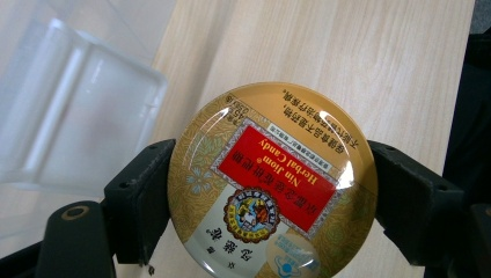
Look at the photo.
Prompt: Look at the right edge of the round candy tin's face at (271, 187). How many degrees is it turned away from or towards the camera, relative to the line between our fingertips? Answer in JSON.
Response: {"direction": "towards", "degrees": 1}

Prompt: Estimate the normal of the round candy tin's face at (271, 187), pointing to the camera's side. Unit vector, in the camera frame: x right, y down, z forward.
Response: x=-0.02, y=-0.03, z=-1.00

